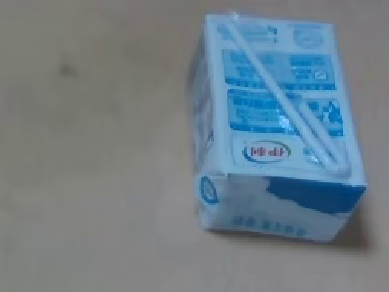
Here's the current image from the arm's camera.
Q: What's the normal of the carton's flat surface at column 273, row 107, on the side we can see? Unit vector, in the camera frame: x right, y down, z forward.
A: x=0.22, y=-0.65, z=-0.73
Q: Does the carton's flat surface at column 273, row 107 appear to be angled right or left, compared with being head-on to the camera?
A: Right
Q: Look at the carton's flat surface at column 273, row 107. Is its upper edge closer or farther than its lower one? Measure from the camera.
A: Farther
